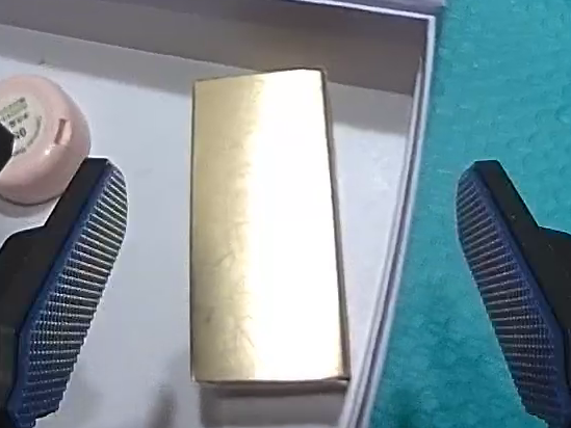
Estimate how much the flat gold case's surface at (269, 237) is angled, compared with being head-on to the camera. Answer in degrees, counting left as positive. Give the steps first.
Normal (right, down, forward): (-0.14, -0.26, -0.96)
Result: 10
